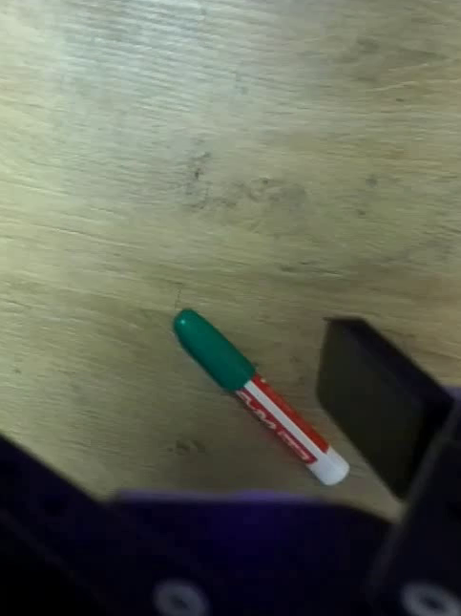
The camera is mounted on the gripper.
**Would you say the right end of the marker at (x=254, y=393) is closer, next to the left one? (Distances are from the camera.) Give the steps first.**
Ends: right (x=342, y=480); left (x=175, y=315)
Axis, left to right (right, down, forward): [0.66, 0.70, 0.28]
Result: no

